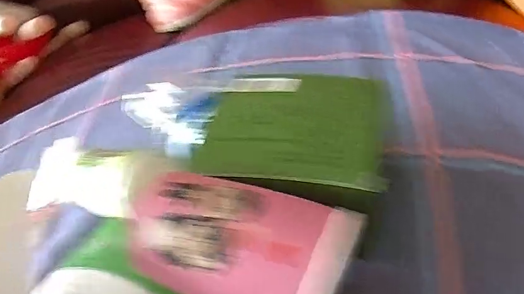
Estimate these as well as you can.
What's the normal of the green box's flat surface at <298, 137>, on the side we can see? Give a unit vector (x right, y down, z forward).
x=-0.22, y=-0.71, z=-0.66

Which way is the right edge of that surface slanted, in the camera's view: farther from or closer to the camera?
closer

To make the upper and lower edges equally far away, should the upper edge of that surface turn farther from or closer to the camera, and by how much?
turn it closer to the camera by 48°

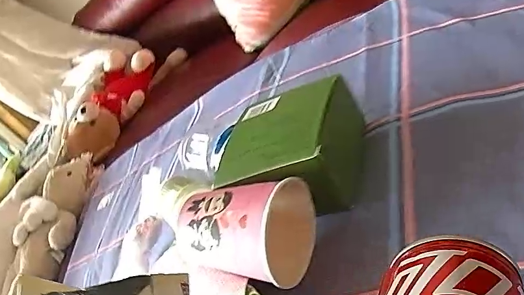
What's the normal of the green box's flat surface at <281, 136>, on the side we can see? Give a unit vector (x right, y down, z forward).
x=-0.58, y=-0.64, z=-0.51

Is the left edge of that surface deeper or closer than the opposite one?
deeper

